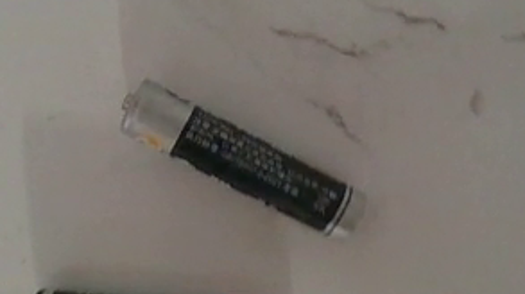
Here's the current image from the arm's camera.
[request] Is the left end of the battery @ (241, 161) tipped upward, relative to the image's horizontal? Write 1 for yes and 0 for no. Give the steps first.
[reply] Ends: left (125, 99); right (358, 223)
Result: 1
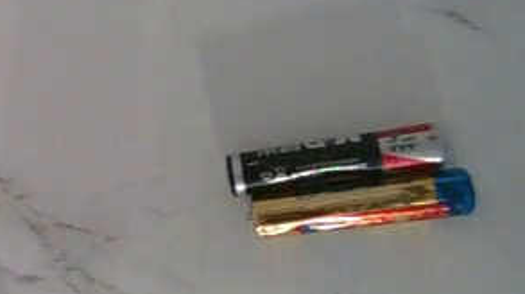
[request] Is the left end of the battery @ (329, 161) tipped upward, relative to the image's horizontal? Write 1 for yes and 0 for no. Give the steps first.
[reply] Ends: left (228, 177); right (443, 142)
Result: 0
